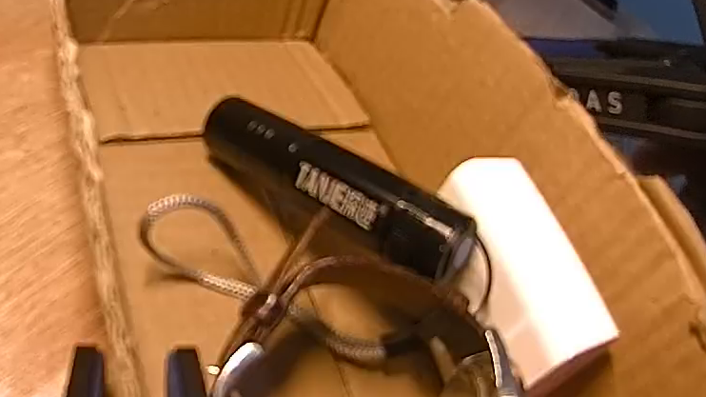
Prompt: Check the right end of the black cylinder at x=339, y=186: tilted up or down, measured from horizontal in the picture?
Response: down

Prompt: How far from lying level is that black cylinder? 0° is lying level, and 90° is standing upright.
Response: 18 deg

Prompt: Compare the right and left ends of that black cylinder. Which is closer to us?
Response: right

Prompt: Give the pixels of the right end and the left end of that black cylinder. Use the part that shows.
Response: x=465, y=264 and x=208, y=113

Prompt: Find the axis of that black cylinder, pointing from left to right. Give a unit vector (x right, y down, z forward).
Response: x=0.77, y=0.45, z=-0.45

